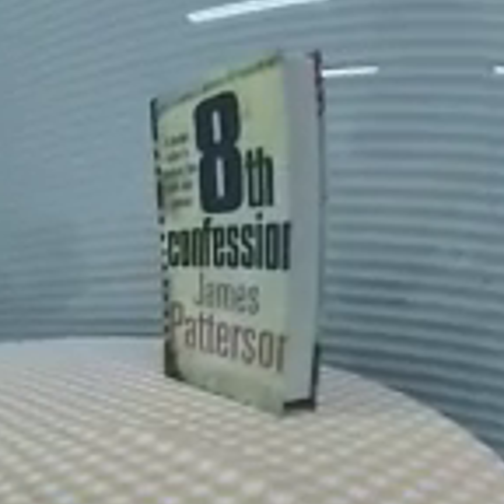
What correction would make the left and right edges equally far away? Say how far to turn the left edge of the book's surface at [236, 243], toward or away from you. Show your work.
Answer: Normal (right, down, forward): [-0.76, 0.01, -0.65]
Result: turn it 51° toward me
